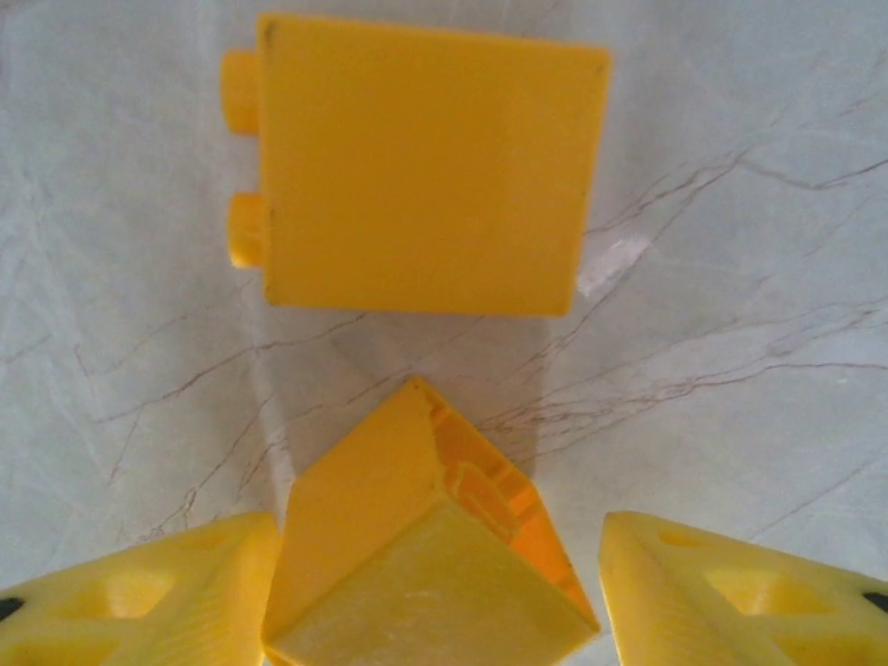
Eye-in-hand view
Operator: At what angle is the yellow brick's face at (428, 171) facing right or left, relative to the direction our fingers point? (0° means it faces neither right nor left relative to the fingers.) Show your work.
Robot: Normal (right, down, forward): x=0.13, y=0.33, z=-0.93
Fingers: x=-0.02, y=-0.44, z=0.90
Result: 6 degrees right.
